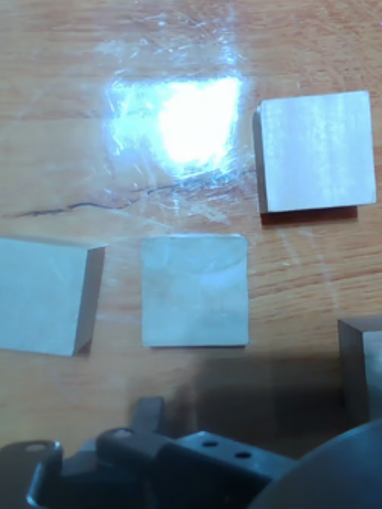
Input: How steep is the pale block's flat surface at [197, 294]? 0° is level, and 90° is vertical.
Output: 2 deg
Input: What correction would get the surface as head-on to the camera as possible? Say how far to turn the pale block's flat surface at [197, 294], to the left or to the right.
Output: 0 deg
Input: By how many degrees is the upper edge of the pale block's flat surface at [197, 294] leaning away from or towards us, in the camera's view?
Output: Towards by 8 deg
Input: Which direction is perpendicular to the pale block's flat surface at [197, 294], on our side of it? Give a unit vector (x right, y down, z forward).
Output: (-0.01, 0.08, -1.00)
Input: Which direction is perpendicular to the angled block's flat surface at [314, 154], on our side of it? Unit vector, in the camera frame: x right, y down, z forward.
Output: (-0.03, 0.04, -1.00)
